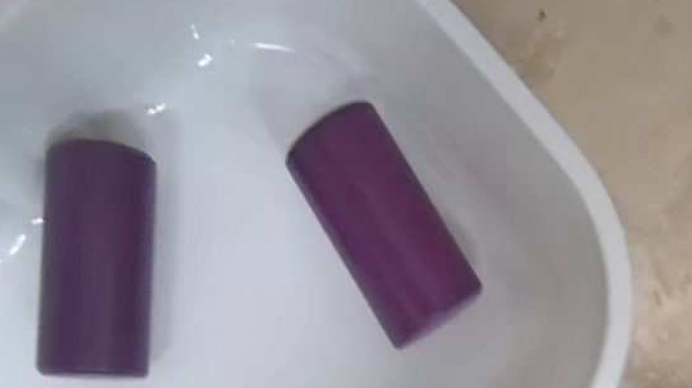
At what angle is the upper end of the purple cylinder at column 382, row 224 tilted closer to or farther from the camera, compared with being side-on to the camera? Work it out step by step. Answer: Ends: upper column 324, row 117; lower column 438, row 326
Axis, lower to upper (right, down, forward): (-0.49, -0.84, 0.24)
Result: 11° farther from the camera
